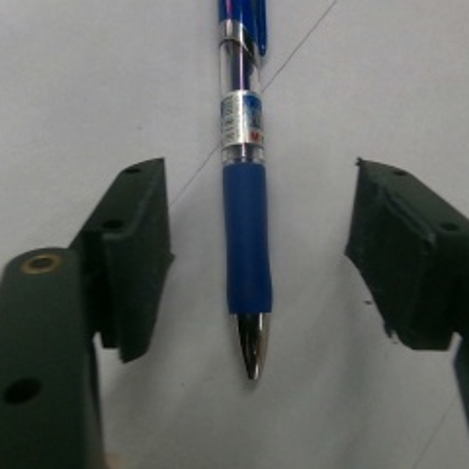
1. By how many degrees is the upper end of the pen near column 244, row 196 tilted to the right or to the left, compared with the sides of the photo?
3° left
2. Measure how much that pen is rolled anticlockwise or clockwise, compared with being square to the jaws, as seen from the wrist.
3° anticlockwise
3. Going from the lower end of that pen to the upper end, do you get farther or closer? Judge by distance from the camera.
farther
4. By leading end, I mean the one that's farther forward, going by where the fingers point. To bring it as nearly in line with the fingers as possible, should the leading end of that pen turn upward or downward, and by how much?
turn it 61° down
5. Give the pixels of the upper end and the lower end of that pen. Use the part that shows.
column 235, row 0 and column 253, row 378
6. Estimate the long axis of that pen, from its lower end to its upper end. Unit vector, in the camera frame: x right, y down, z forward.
(-0.04, -0.98, 0.21)
